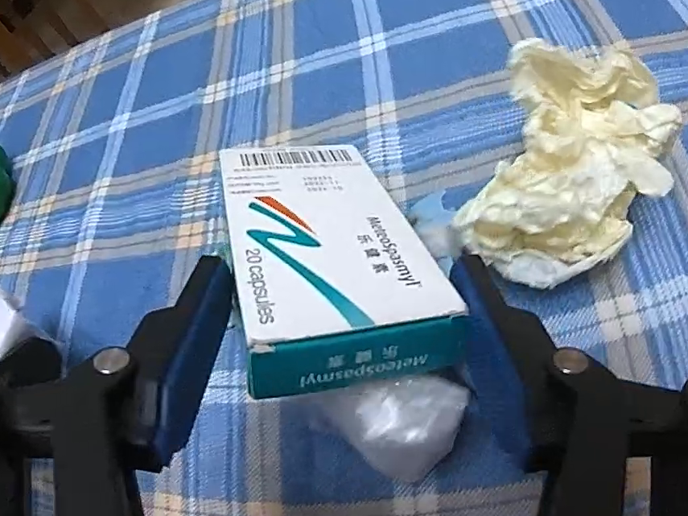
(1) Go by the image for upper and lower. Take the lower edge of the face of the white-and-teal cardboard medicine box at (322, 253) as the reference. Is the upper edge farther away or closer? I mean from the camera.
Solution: Farther away.
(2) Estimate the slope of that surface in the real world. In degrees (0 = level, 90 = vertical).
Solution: 36°.
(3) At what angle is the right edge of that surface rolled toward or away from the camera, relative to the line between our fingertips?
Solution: 7° away from the camera.
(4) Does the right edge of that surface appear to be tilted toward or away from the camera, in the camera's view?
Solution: Away from the camera.
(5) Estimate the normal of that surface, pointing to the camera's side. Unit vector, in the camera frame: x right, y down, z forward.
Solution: (0.13, -0.77, -0.62)
